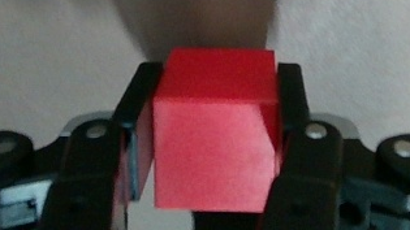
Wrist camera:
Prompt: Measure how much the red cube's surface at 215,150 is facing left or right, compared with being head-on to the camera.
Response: 4° left

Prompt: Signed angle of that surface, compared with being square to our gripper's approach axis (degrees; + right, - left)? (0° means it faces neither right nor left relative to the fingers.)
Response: 0

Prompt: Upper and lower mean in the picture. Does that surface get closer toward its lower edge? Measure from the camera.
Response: no

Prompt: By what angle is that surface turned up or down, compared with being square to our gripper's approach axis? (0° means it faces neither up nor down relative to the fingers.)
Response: 4° down

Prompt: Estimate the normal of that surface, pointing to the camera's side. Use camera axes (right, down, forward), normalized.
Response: (-0.08, 0.49, -0.87)

